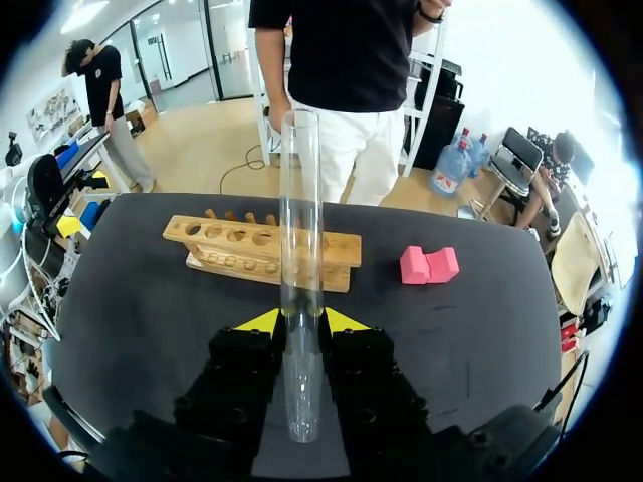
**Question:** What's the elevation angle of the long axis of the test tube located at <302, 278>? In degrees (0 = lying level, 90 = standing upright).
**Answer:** 26 degrees.

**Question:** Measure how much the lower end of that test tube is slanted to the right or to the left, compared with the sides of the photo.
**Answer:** 0 degrees.

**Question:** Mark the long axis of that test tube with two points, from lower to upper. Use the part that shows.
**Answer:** <304, 442> and <302, 109>

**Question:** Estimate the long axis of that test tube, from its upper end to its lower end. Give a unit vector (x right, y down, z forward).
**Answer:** (0.02, 0.99, -0.14)

